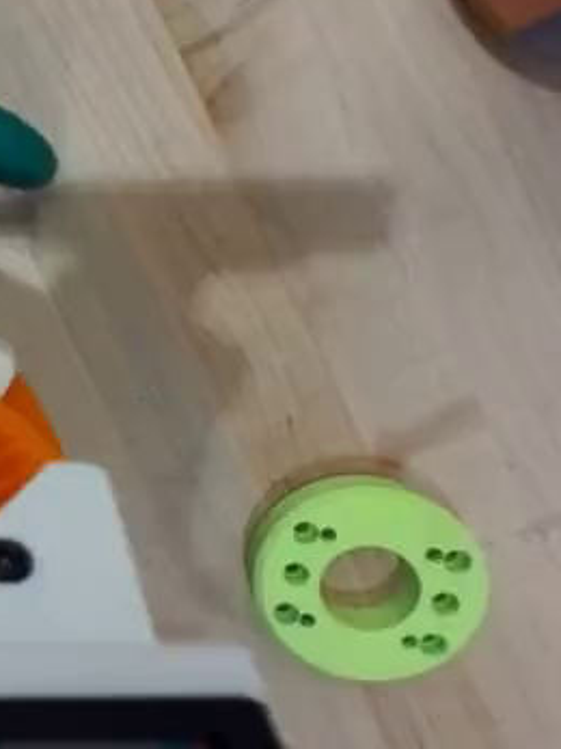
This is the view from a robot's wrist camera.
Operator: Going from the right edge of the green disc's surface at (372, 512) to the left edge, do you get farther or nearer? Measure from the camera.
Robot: Nearer
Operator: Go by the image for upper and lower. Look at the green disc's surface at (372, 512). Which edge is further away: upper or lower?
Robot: Lower
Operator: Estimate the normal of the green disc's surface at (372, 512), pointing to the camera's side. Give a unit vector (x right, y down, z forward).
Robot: x=0.22, y=0.20, z=-0.95
